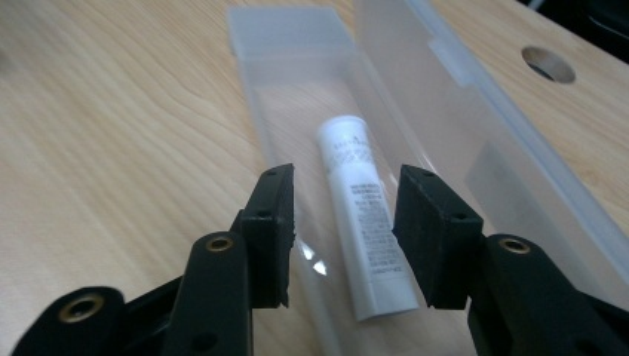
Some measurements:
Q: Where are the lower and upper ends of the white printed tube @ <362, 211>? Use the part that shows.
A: <387, 314> and <338, 116>
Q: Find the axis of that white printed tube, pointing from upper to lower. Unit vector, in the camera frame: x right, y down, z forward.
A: (0.16, 0.86, -0.48)
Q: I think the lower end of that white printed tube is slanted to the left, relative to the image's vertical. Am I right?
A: No
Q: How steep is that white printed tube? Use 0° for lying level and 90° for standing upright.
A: 2°
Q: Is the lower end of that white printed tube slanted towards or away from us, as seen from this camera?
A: Towards
